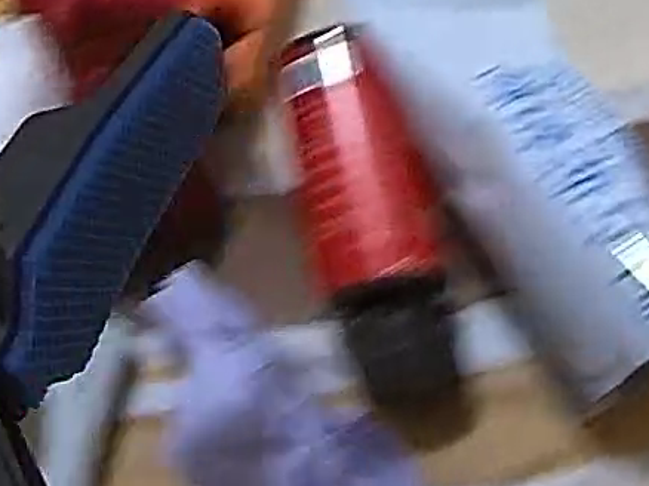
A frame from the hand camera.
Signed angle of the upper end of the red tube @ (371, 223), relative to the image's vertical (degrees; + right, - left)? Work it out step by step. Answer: Ends: upper (319, 29); lower (432, 412)
Result: -16
